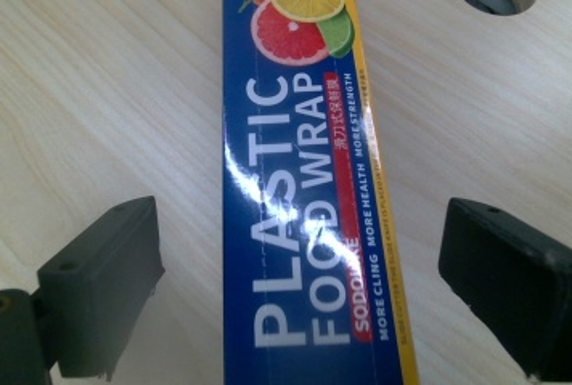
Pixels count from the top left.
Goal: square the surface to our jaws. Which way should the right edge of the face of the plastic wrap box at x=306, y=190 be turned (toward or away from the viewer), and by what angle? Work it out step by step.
Normal (right, down, forward): (0.05, -0.35, -0.94)
Line between the fingertips: (1.00, 0.01, 0.06)
Result: turn it away from the viewer by 1 degree
